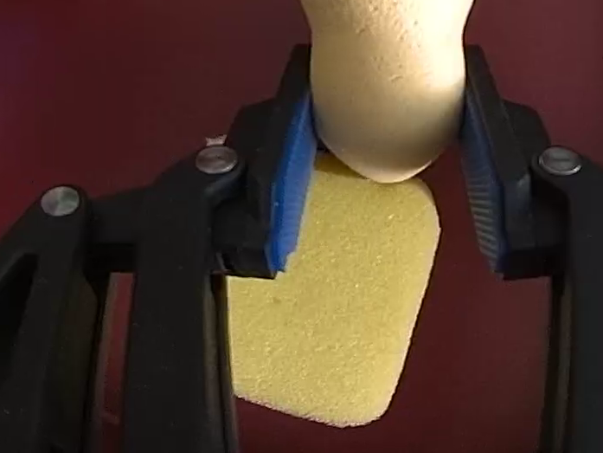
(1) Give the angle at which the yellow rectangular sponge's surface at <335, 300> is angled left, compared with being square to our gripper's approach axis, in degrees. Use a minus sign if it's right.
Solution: 4
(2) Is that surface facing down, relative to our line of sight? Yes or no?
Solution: yes
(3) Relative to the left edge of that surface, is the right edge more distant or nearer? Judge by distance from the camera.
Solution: nearer
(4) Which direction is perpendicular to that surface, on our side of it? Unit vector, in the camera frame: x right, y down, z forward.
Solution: (-0.21, 0.26, -0.94)
